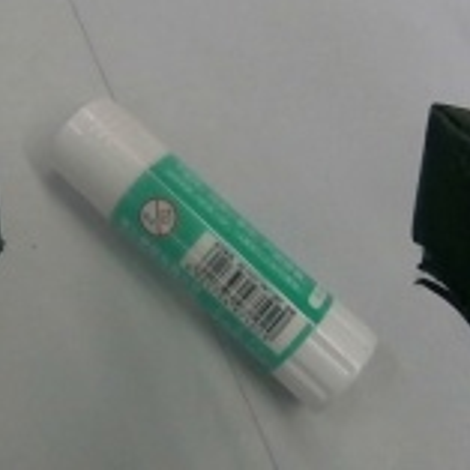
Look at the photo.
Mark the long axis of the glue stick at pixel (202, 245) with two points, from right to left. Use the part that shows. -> (348, 386) and (71, 117)
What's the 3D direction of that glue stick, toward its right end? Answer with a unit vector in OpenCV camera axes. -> [0.73, 0.68, -0.02]
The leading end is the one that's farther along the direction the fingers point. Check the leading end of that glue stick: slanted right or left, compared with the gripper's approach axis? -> Left.
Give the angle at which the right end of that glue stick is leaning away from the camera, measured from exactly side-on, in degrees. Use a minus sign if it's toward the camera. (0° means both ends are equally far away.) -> -3
